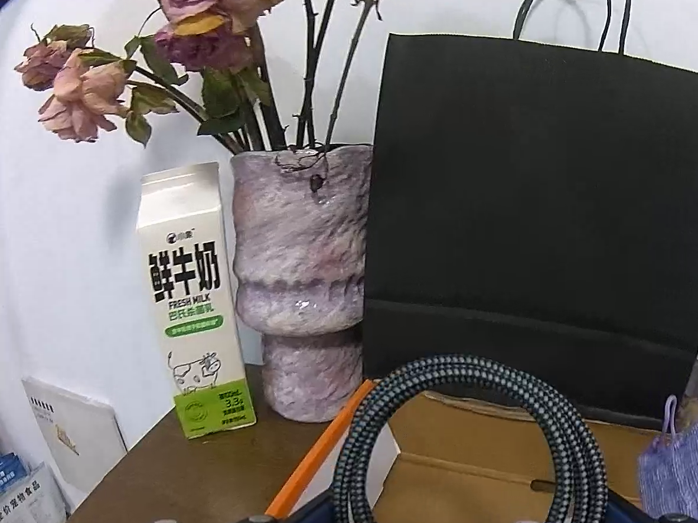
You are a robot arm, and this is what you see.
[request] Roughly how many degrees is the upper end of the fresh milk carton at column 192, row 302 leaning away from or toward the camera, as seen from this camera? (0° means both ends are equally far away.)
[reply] 16° toward.
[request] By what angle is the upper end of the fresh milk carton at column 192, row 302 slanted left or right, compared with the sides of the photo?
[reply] 10° left.
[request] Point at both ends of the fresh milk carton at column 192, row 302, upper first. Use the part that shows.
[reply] column 178, row 167 and column 223, row 434
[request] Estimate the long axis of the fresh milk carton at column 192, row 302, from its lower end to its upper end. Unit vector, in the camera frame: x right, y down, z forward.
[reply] (-0.06, -0.97, -0.22)
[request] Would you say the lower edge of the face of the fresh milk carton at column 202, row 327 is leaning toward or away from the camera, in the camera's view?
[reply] Away.
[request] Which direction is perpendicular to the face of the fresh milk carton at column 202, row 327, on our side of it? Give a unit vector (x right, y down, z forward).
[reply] (0.26, 0.23, -0.94)
